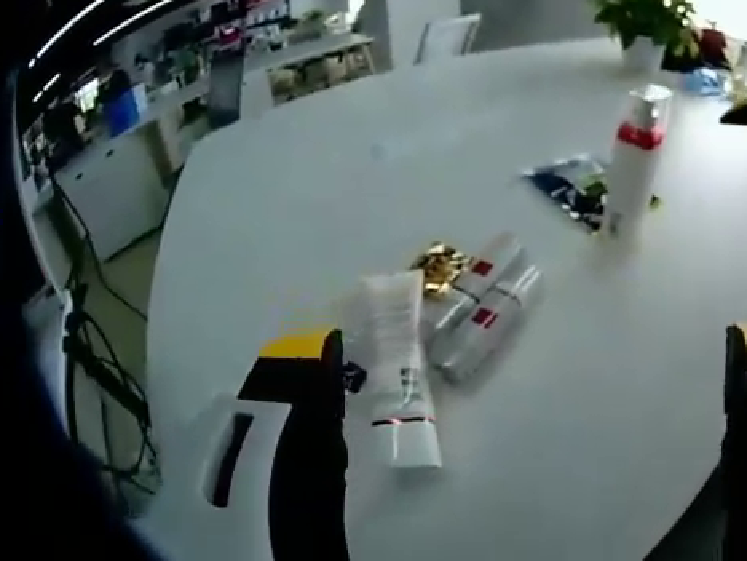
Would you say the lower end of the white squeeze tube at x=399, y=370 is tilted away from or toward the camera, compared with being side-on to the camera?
toward
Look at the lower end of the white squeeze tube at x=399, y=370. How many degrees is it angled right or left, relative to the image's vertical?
right by 5°
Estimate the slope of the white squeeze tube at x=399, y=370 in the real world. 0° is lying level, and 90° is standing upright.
4°
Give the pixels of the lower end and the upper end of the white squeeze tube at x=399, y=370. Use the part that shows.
x=412, y=469 and x=394, y=270
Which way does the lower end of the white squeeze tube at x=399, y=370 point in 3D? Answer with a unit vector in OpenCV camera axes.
(-0.06, 0.68, -0.73)
